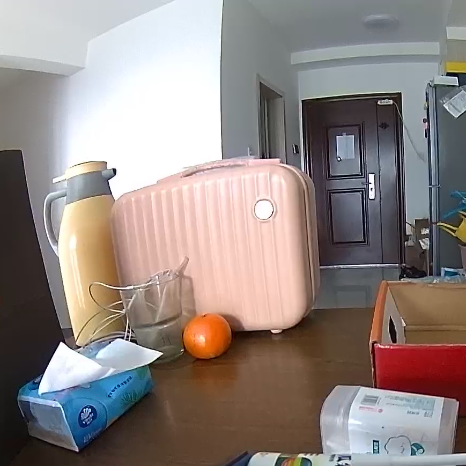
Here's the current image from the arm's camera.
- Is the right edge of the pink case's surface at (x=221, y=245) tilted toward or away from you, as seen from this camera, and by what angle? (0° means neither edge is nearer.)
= 21 degrees toward me
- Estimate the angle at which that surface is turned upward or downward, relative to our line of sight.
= 9 degrees downward
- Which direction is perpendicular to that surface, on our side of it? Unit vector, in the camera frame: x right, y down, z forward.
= (-0.34, 0.12, -0.93)
